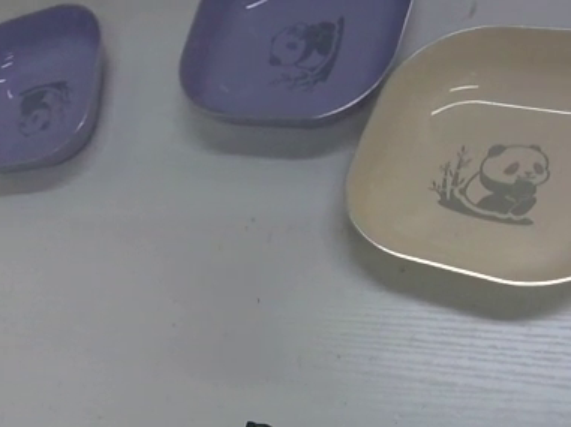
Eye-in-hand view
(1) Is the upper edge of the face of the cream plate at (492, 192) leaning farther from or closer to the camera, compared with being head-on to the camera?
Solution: Farther
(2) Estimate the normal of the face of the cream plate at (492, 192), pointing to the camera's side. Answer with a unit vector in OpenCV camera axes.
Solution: x=-0.17, y=-0.41, z=-0.90
